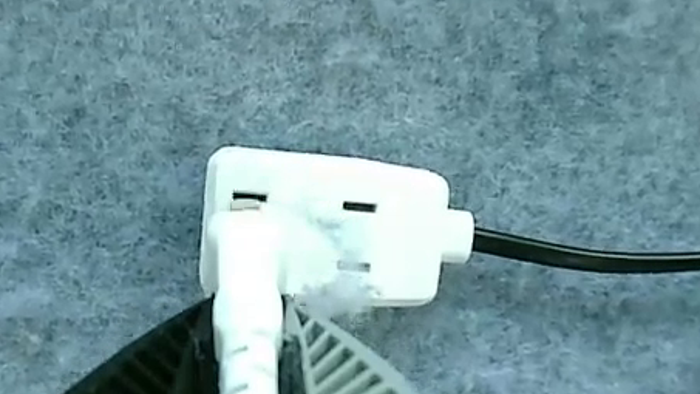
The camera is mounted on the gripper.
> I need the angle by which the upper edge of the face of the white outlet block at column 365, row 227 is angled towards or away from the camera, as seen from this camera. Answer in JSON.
{"direction": "towards", "degrees": 5}
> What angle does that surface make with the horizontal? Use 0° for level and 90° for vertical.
5°
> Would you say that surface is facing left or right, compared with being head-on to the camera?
Right
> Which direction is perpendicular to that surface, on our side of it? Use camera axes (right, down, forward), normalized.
[0.29, 0.04, -0.96]
